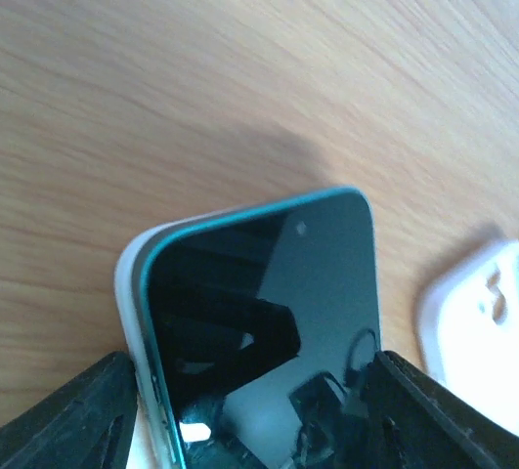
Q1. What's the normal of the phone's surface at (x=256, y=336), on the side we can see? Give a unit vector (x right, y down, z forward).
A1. x=0.55, y=0.05, z=-0.83

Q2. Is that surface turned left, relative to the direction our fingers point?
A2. No

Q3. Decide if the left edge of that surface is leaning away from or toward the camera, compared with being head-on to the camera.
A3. Toward

